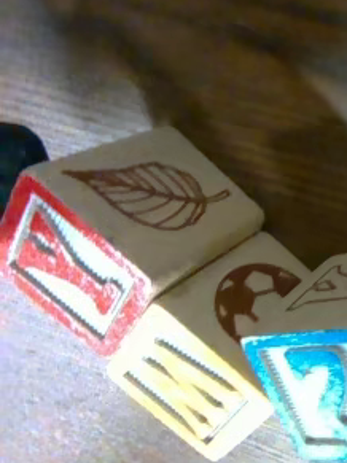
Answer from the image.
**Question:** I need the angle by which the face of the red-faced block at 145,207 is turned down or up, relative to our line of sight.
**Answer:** 40 deg up

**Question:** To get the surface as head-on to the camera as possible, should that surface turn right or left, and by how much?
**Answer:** turn it 16 deg left

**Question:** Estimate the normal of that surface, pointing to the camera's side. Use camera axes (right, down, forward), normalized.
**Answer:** [0.24, -0.60, -0.76]

